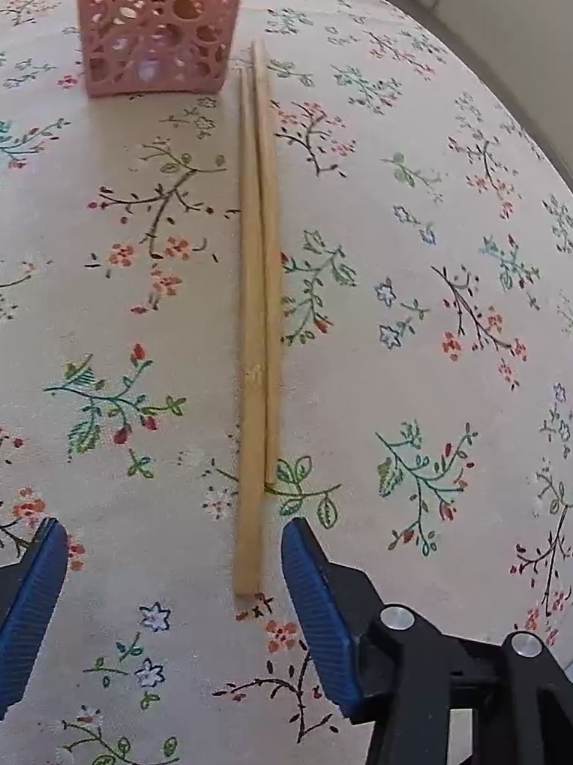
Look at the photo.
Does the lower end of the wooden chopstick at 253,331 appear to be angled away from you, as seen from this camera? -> no
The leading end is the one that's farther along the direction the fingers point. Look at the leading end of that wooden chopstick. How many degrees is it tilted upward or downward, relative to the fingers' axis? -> up by 61°
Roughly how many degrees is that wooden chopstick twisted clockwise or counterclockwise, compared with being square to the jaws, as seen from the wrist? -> CW by 4°
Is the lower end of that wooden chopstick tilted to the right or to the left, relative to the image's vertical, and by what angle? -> 0°
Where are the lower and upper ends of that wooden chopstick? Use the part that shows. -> 244,595 and 245,71
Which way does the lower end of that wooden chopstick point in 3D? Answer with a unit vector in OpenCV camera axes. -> [0.00, 0.95, -0.32]
